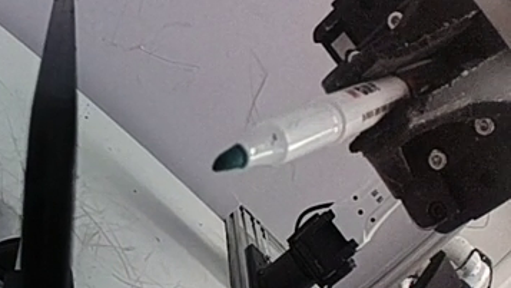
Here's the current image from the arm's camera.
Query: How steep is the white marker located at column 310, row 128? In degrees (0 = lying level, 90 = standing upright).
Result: 30 deg
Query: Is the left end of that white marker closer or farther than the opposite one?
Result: closer
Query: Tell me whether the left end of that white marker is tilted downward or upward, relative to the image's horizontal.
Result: downward
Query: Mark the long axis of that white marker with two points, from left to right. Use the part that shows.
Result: column 213, row 169 and column 406, row 85
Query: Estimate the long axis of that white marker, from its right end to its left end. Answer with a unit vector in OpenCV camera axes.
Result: [-0.61, 0.24, -0.76]
